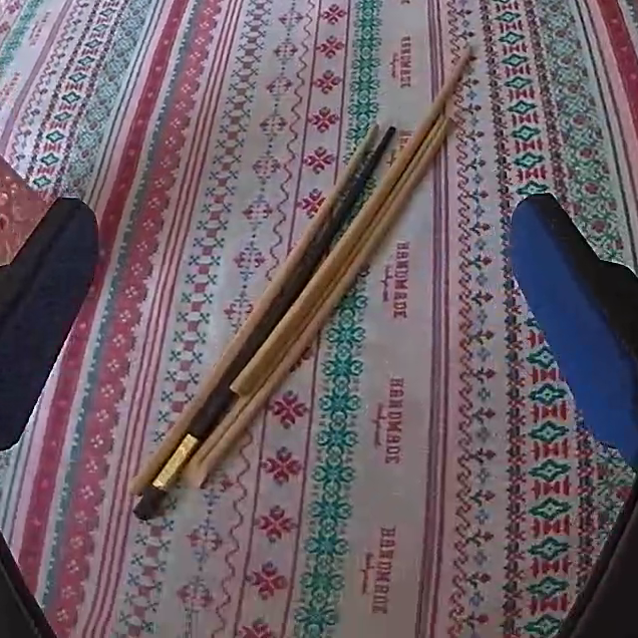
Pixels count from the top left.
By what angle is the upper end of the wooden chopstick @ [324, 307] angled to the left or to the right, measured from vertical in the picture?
36° right

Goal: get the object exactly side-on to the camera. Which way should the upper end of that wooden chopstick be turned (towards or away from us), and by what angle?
Turn it 11° towards us

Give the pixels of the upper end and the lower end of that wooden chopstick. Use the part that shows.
[450, 119] and [188, 484]

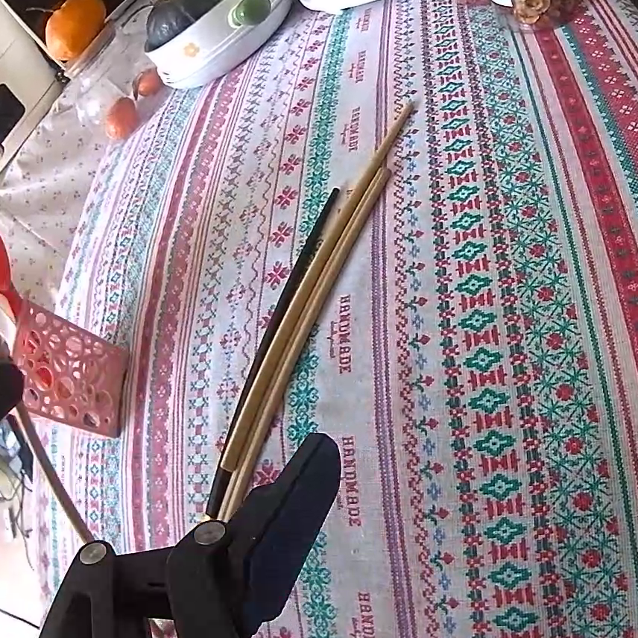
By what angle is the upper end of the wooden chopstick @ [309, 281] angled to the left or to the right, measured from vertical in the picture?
27° right

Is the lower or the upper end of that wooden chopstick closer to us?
Lower

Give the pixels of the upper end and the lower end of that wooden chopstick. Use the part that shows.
[414, 103] and [227, 471]

